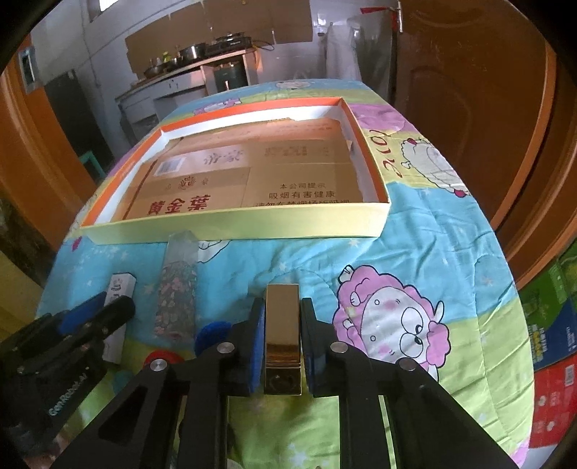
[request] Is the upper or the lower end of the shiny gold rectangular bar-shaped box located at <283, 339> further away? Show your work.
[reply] Ends: upper <282, 284>; lower <283, 395>
Axis, lower to upper (right, down, forward): [-0.02, -0.76, 0.65]
Result: The upper end.
